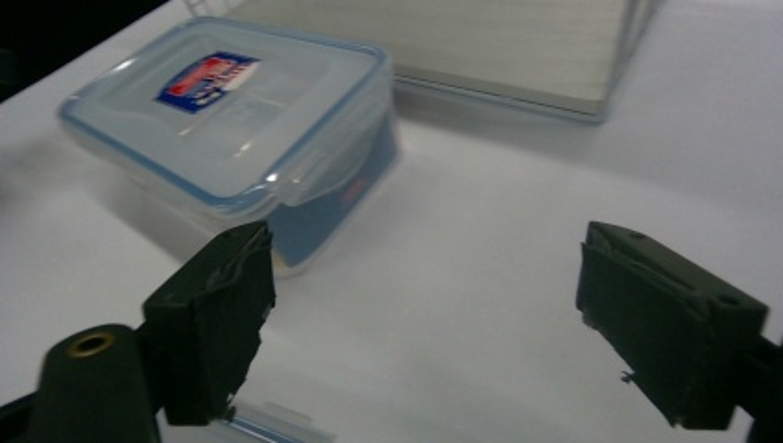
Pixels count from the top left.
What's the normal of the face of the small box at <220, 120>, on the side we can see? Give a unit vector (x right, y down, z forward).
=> x=-0.20, y=-0.55, z=-0.81
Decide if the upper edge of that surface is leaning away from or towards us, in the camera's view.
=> away
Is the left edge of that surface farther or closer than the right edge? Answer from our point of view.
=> farther
